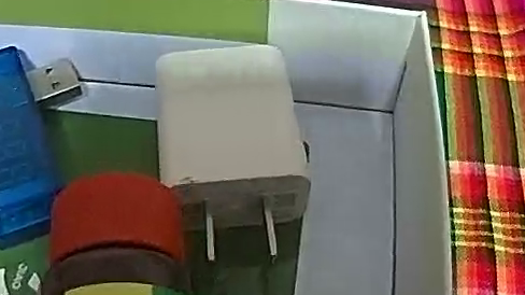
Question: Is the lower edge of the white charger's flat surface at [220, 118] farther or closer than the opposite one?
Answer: Closer.

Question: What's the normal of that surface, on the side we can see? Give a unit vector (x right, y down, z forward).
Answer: [0.04, -0.60, -0.80]

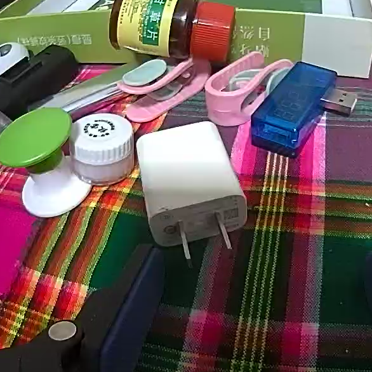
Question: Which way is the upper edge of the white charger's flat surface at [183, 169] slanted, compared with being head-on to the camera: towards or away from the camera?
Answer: Away from the camera.

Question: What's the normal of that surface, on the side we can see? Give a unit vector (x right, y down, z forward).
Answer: [-0.16, -0.66, -0.73]

